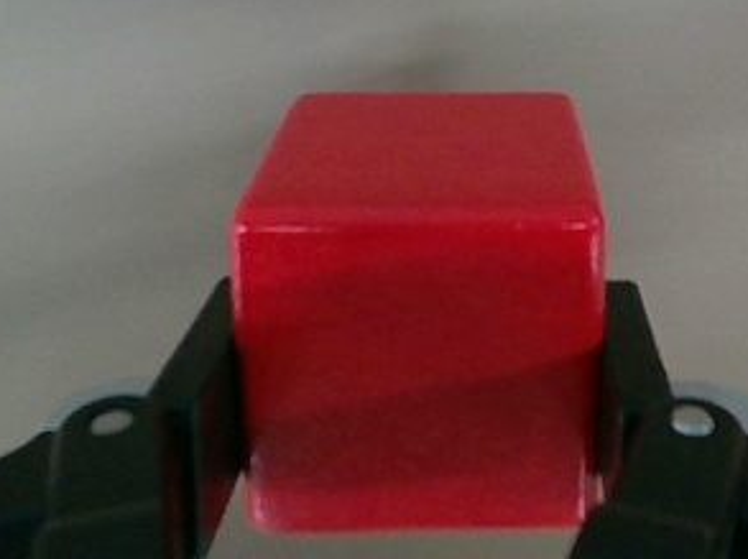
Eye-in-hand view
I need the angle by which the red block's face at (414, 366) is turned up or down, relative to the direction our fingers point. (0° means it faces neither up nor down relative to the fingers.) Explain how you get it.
Normal (right, down, forward): [-0.10, 0.44, -0.89]
Fingers: [0.11, -0.39, 0.91]
Result: down by 3°
